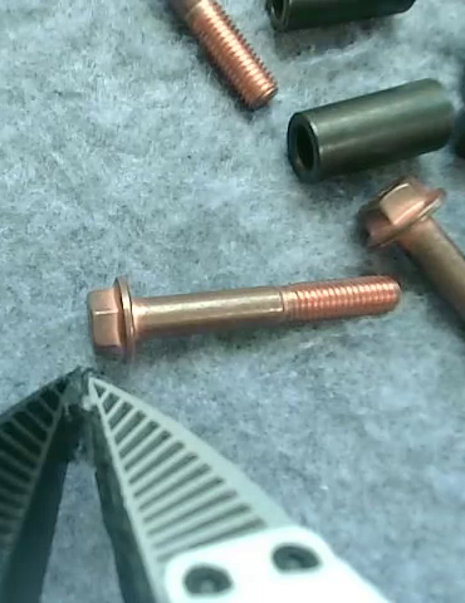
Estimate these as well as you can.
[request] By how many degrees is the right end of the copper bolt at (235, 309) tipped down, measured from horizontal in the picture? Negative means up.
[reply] -5
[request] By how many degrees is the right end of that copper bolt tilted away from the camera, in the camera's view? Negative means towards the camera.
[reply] 20
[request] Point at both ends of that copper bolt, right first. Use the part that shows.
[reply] (401, 294) and (89, 322)
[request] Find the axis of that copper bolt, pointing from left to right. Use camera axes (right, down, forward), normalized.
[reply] (0.95, -0.09, 0.31)
